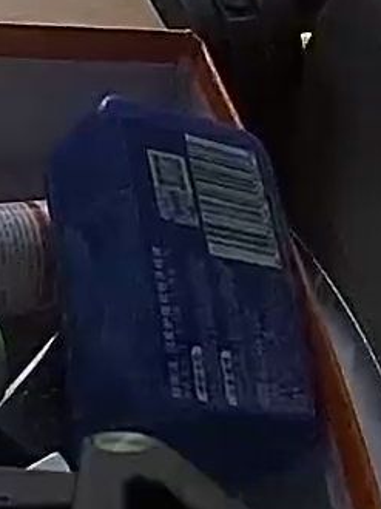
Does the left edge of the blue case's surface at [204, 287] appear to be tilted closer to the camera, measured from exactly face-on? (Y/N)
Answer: Y
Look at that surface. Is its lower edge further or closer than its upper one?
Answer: closer
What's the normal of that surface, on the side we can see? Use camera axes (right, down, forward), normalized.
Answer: (0.53, -0.53, -0.66)
